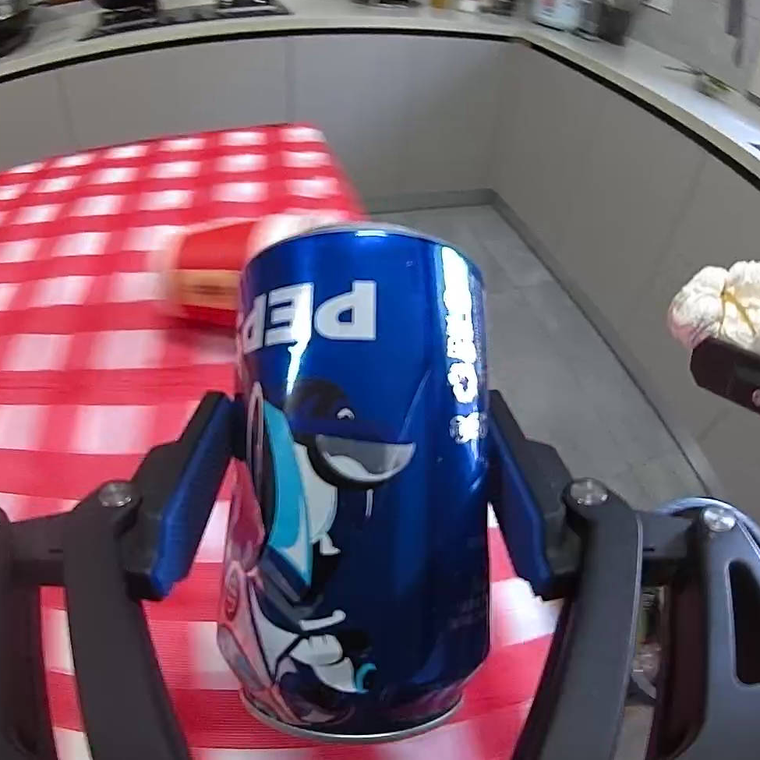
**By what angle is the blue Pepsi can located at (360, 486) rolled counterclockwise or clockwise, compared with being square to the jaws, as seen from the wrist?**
counterclockwise by 3 degrees

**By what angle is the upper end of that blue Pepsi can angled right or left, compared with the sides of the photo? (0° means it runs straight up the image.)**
left by 2 degrees

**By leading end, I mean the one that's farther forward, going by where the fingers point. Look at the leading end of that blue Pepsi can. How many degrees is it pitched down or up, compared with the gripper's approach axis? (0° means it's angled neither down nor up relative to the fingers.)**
up by 50 degrees

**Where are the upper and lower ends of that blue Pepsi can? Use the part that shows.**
(349, 224) and (370, 740)

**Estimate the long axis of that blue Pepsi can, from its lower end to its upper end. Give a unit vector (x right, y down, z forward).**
x=-0.06, y=-0.98, z=0.21

